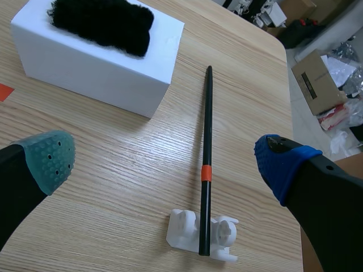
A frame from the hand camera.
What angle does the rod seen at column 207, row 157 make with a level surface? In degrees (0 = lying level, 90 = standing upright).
7°
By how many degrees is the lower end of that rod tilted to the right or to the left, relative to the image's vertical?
2° left
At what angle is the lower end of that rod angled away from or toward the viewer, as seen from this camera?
37° toward
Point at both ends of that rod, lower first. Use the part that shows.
column 203, row 255 and column 209, row 66
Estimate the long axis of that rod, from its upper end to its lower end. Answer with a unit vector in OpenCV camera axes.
(-0.10, 0.80, -0.59)
